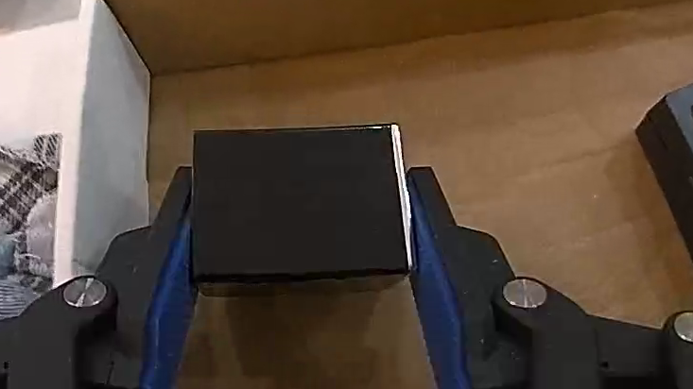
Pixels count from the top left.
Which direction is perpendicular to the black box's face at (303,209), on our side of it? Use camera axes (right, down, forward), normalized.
x=0.06, y=-0.28, z=-0.96
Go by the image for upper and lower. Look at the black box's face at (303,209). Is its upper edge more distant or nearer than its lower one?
more distant
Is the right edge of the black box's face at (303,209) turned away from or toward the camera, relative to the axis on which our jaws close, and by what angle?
toward by 1°
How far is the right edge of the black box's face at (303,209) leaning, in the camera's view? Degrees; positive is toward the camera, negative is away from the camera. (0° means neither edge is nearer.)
0
